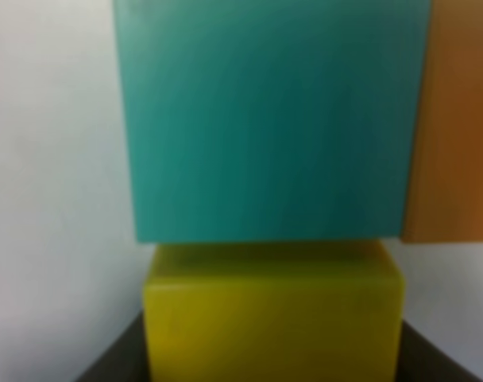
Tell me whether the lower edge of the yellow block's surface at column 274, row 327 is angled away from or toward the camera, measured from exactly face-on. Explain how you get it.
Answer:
Normal (right, down, forward): [0.02, 0.36, -0.93]
Result: away
